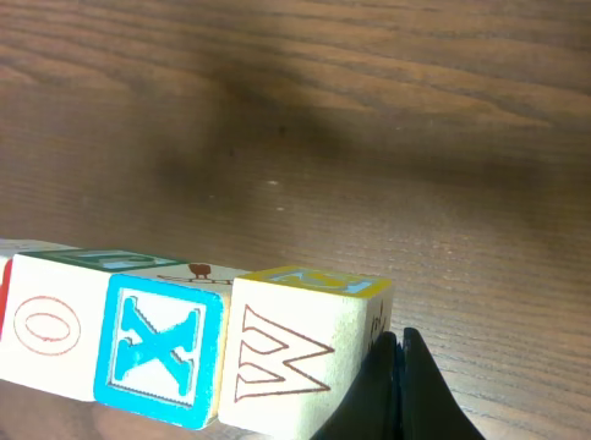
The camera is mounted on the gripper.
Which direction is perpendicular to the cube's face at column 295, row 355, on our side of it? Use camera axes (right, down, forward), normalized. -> x=-0.39, y=-0.04, z=-0.92
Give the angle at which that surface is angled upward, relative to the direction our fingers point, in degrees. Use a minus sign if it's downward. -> 27
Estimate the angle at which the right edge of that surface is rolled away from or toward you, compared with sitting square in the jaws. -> Toward by 10 degrees
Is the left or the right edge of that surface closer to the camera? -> Right
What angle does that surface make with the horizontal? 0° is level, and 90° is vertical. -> 6 degrees
